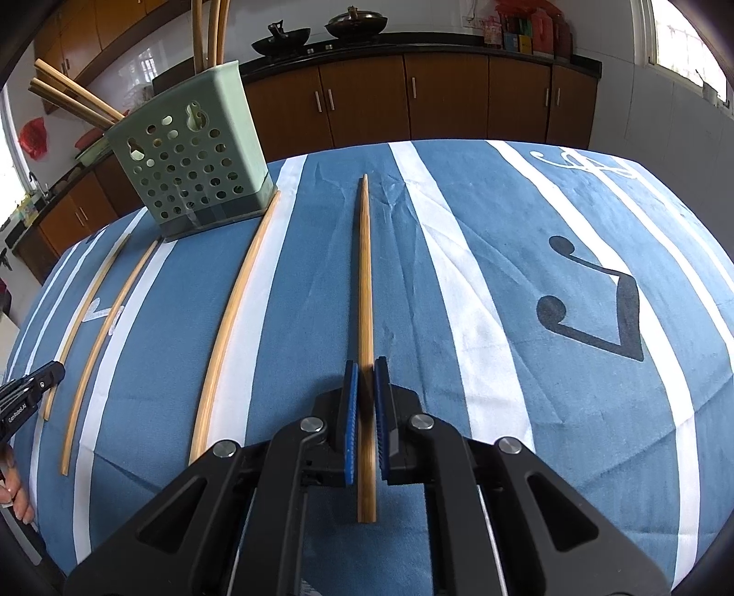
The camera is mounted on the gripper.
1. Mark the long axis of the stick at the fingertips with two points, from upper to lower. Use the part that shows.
(x=364, y=173) and (x=367, y=522)
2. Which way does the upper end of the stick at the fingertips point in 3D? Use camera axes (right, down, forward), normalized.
(-0.01, -0.77, 0.64)
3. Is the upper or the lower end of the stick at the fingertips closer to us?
lower
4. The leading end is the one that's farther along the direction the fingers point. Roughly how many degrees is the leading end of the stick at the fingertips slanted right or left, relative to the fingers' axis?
left by 1 degree
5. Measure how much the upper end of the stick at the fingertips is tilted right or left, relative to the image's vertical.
left by 1 degree
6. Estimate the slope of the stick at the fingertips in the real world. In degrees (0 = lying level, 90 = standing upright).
0 degrees
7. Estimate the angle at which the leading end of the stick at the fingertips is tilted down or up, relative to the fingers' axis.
up by 35 degrees
